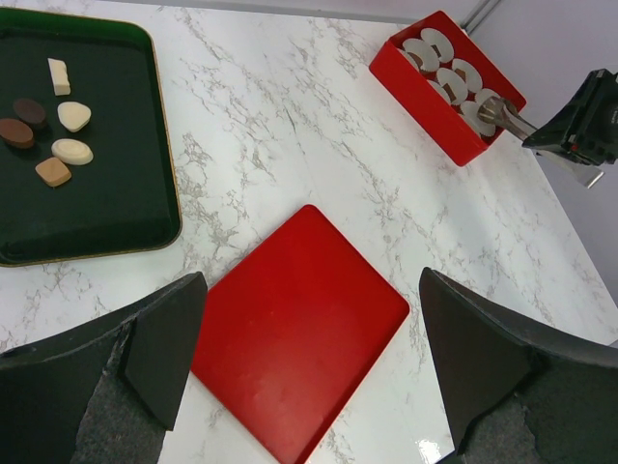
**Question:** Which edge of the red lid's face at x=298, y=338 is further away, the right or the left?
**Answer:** The right edge.

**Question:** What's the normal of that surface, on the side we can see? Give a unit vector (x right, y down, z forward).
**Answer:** (0.36, -0.36, -0.86)

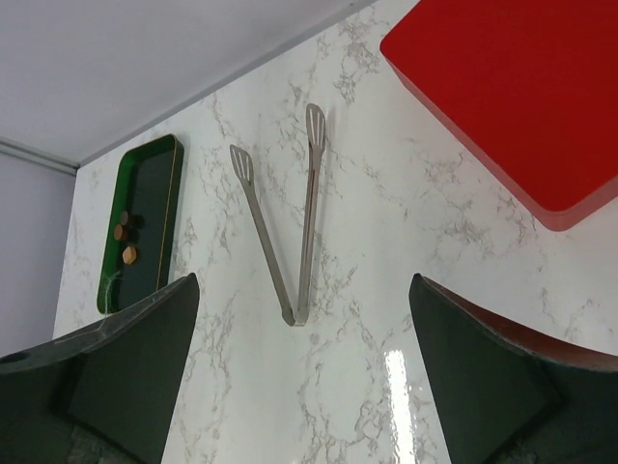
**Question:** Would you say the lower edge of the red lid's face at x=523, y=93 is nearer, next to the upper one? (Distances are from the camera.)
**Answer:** Yes.

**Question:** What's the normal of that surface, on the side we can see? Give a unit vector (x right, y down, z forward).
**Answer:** (-0.56, -0.22, -0.80)

